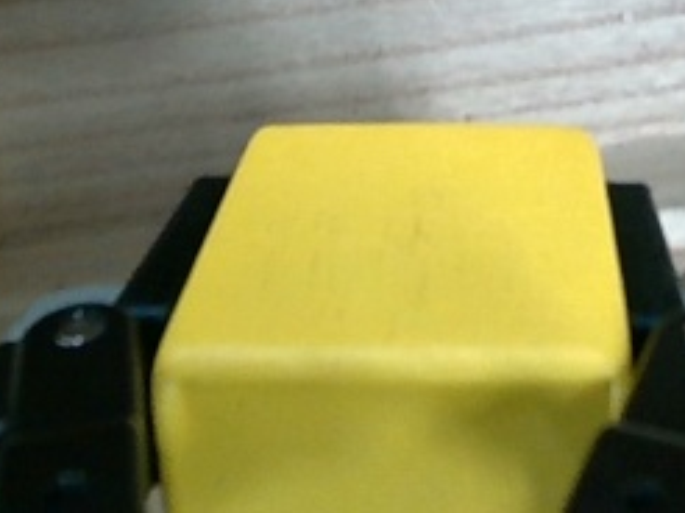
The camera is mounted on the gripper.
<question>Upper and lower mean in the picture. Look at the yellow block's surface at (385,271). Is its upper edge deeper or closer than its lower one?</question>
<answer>deeper</answer>
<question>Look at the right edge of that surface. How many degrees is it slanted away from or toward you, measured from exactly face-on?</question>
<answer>toward by 5 degrees</answer>
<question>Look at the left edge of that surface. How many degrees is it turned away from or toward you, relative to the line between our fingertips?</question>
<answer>0 degrees</answer>
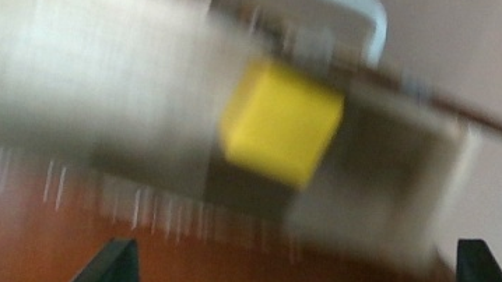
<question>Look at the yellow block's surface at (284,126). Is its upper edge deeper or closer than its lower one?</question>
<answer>closer</answer>
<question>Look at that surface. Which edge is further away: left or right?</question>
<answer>right</answer>
